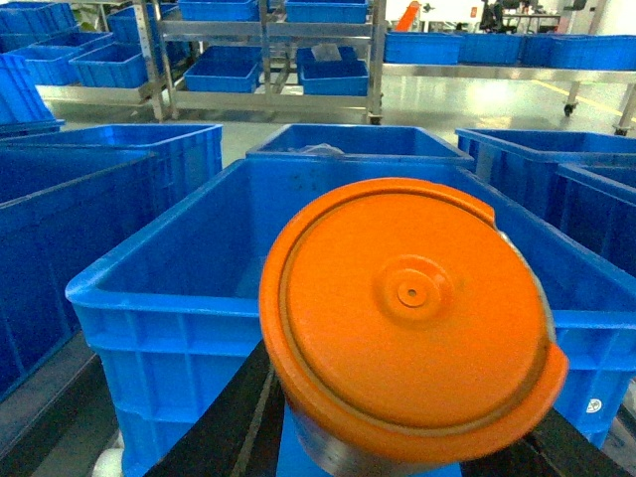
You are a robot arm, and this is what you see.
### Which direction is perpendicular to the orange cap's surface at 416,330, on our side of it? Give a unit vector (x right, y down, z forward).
[0.00, -0.28, -0.96]

